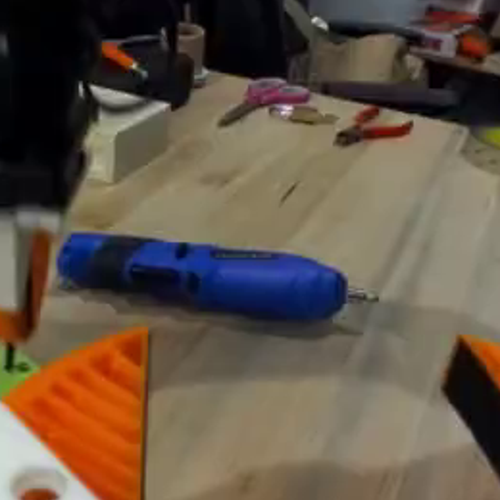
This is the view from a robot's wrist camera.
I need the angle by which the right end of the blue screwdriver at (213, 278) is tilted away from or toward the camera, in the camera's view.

toward by 5 degrees

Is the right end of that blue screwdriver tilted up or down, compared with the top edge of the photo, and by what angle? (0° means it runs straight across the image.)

down by 9 degrees

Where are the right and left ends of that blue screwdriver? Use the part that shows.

(377, 303) and (58, 254)

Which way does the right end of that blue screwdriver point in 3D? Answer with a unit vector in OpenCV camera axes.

x=0.99, y=0.15, z=-0.04

